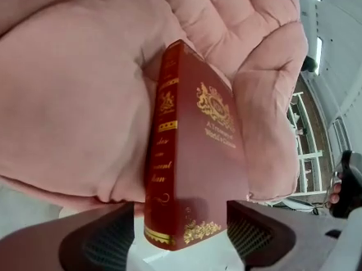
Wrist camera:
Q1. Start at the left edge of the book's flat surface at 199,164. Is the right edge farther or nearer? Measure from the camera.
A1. Farther

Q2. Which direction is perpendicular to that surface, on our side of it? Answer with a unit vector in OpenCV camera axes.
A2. x=0.70, y=-0.23, z=-0.67

